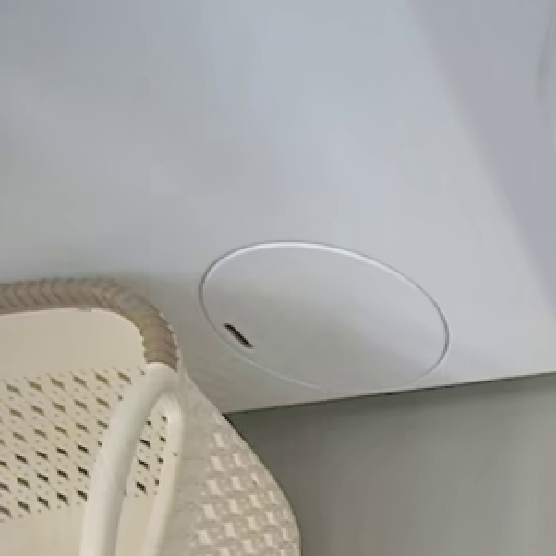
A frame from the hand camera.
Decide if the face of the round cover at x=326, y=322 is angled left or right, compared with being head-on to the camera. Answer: left
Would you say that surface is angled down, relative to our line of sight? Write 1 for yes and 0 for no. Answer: 1
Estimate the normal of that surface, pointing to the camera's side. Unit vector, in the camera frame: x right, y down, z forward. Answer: (-0.19, 0.76, -0.62)
